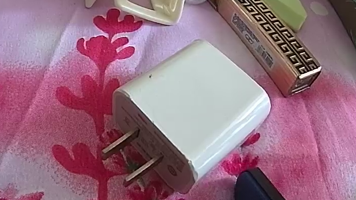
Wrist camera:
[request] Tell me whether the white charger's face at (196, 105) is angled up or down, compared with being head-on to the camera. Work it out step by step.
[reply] Normal (right, down, forward): x=0.19, y=-0.55, z=-0.81
Result: up
